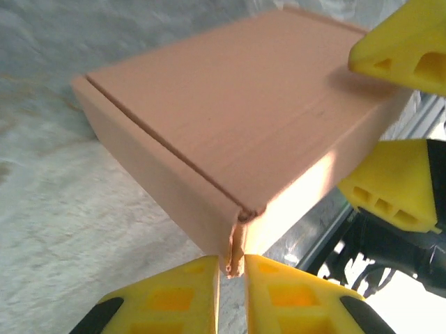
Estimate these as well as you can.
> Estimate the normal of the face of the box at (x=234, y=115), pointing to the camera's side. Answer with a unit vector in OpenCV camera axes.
x=-0.01, y=-0.65, z=-0.76
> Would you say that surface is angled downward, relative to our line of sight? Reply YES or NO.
NO
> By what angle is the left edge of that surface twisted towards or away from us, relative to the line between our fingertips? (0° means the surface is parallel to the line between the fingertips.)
1 degree towards us
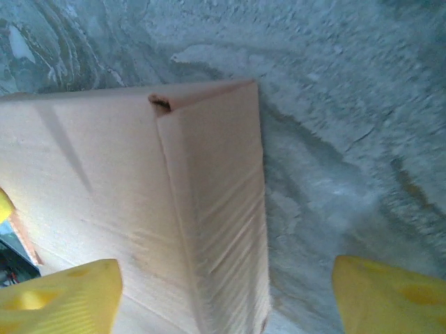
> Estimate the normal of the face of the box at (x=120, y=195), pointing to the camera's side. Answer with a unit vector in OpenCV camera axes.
x=-0.53, y=0.43, z=-0.73
